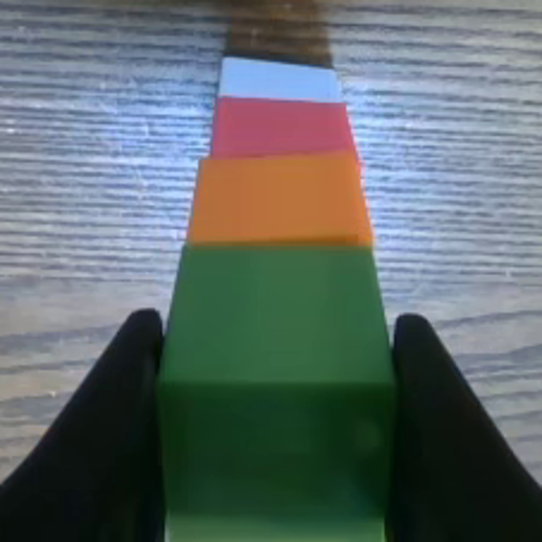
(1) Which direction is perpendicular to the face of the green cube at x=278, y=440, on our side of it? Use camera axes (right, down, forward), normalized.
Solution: (-0.01, 0.40, -0.92)
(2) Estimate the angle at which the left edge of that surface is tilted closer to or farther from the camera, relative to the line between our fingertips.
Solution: 0 degrees
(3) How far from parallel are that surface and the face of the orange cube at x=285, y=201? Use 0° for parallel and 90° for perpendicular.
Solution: 77 degrees
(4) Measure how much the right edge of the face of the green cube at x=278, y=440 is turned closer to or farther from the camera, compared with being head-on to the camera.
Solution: 0 degrees
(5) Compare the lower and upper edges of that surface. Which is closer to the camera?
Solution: upper
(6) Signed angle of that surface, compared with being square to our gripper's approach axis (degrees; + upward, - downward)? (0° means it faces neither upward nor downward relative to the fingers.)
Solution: 16
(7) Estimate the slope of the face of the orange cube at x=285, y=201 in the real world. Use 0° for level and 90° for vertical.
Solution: 87 degrees
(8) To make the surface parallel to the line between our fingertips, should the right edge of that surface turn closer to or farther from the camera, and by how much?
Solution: turn it 1 degree farther from the camera
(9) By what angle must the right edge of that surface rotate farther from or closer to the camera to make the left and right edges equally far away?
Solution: turn it 2 degrees closer to the camera
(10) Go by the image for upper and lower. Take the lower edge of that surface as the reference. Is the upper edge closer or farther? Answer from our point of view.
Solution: farther
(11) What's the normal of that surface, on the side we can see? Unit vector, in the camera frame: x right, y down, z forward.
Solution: (0.01, -0.80, -0.60)
